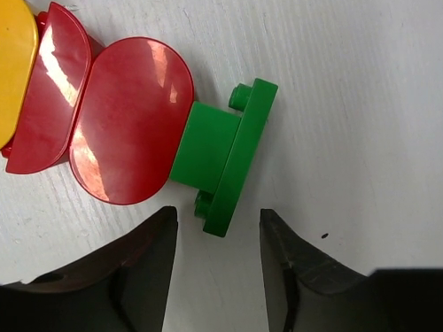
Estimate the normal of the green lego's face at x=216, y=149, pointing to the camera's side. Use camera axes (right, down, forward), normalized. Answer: [0.10, 0.13, -0.99]
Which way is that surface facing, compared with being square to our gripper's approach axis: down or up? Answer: up
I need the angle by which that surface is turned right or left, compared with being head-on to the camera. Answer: 5° right
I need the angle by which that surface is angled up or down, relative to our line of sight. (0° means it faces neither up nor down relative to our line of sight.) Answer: 5° down
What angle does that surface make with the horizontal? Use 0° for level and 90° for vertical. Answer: 1°
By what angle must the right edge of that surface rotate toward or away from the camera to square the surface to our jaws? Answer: turn it 8° toward the camera
